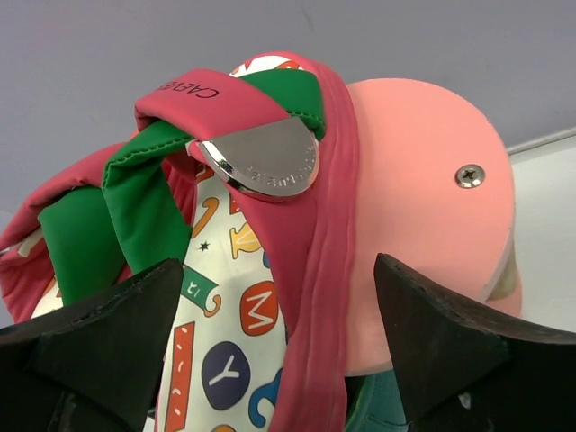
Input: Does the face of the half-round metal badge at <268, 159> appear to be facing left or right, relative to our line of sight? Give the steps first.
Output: Normal (right, down, forward): x=0.40, y=-0.48, z=-0.78
Result: Right
